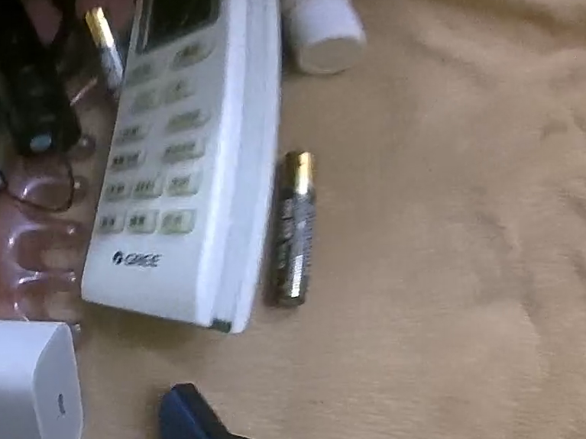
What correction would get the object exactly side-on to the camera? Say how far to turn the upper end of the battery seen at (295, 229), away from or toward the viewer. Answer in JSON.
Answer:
{"turn": "toward", "degrees": 11}
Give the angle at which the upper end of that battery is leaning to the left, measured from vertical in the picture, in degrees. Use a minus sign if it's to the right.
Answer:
-4
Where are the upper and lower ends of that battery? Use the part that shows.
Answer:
(297, 151) and (287, 306)
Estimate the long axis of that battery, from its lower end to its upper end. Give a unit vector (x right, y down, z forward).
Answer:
(0.07, -0.98, 0.21)
